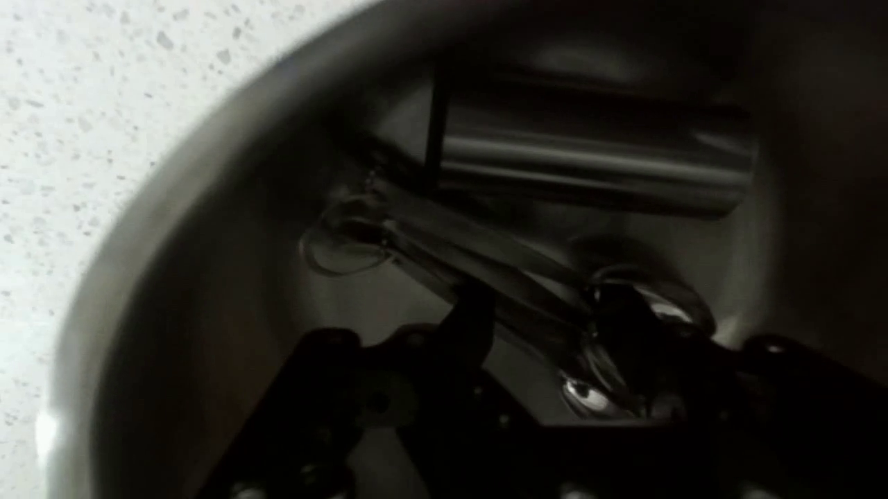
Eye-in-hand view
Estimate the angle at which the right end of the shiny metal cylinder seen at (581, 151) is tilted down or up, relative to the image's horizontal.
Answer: down by 6 degrees
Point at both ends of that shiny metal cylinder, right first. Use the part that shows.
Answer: (753, 170) and (431, 134)
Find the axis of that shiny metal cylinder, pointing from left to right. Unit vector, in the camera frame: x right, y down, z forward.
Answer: x=0.99, y=0.11, z=0.01
